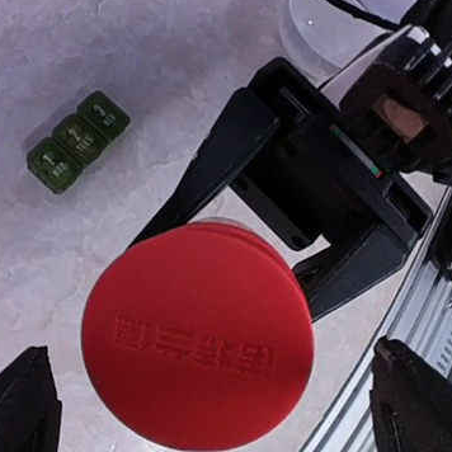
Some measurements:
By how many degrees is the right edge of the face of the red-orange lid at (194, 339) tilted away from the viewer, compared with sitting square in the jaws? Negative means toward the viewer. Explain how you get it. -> Normal (right, down, forward): x=-0.08, y=0.03, z=-1.00
Line between the fingertips: x=1.00, y=-0.03, z=0.03
Result: -6
